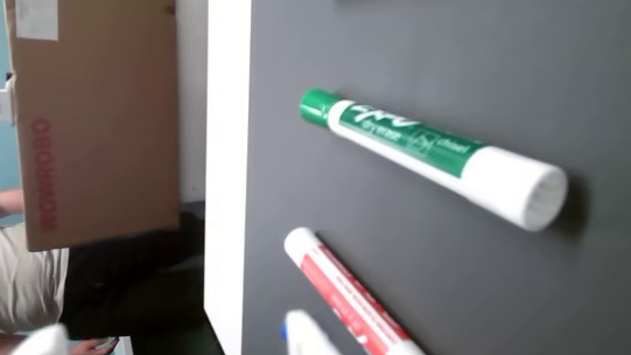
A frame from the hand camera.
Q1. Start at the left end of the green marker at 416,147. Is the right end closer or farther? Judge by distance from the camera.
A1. closer

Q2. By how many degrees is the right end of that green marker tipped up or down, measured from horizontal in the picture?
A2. 23° down

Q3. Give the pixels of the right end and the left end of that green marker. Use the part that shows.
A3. 559,209 and 302,97

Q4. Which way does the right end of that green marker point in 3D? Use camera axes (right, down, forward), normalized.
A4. x=0.50, y=0.37, z=-0.78

